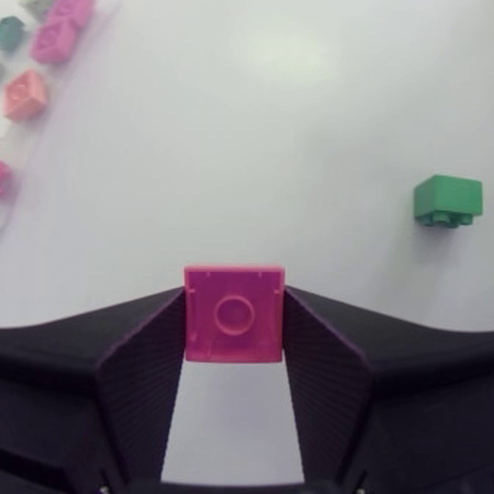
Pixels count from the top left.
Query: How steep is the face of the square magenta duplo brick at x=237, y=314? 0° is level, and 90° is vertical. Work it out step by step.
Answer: Normal (right, down, forward): [0.01, 0.05, -1.00]
Up: [-0.10, -0.06, -0.99]
Result: 9 degrees.
